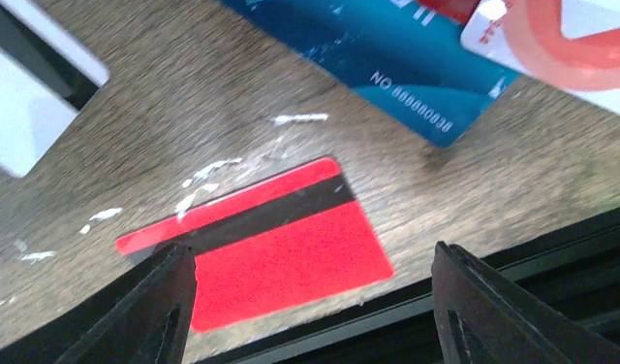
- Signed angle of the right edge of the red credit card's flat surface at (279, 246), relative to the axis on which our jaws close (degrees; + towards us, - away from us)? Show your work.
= Normal (right, down, forward): (-0.06, 0.56, -0.82)
Line between the fingertips: (1.00, 0.00, -0.01)
Result: 3
